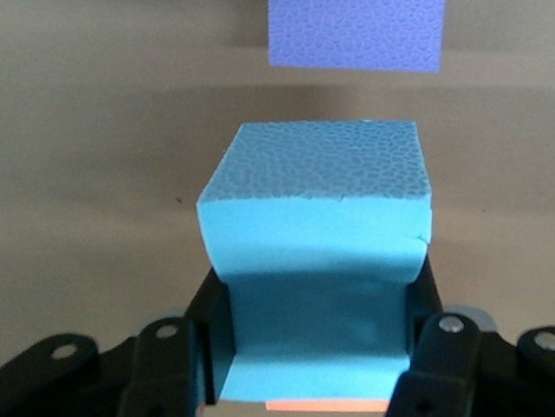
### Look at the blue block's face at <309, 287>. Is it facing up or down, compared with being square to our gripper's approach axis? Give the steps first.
Normal (right, down, forward): [-0.16, 0.48, -0.86]
Fingers: [0.13, -0.33, 0.93]
Result: Down

